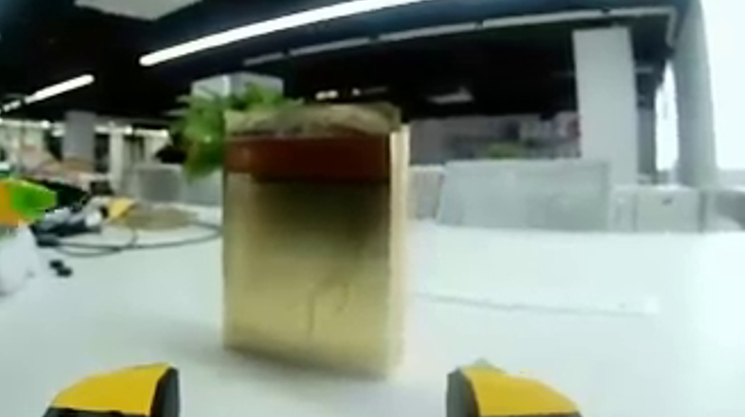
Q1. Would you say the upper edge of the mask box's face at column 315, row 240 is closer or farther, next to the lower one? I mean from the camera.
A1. Closer.

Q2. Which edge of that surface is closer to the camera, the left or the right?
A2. The right edge.

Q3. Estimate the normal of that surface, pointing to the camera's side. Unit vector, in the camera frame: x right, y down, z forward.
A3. x=-0.33, y=0.10, z=-0.94

